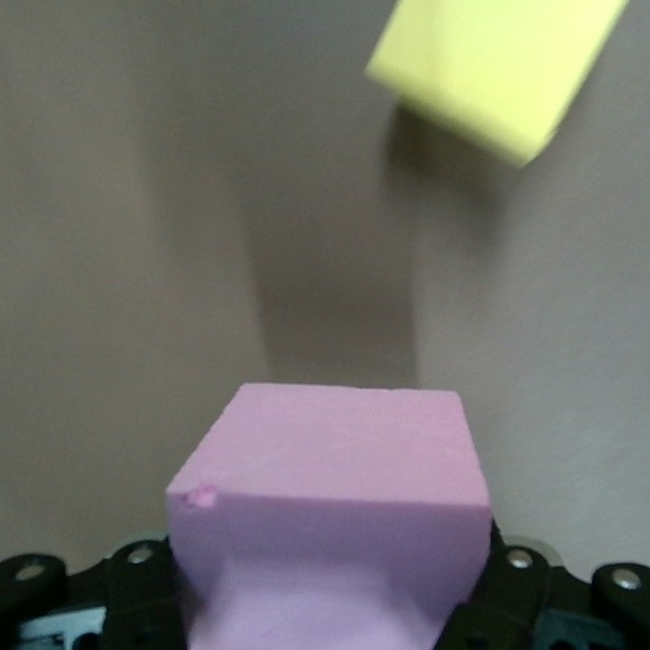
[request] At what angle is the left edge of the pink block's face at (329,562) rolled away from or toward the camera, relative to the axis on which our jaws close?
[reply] Away by 2°
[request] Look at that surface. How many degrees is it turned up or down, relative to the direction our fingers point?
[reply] Down by 4°
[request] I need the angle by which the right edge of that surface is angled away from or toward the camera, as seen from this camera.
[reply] Toward by 7°
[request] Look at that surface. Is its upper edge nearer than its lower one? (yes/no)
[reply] Yes
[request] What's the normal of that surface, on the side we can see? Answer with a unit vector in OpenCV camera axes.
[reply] x=-0.12, y=0.19, z=-0.97
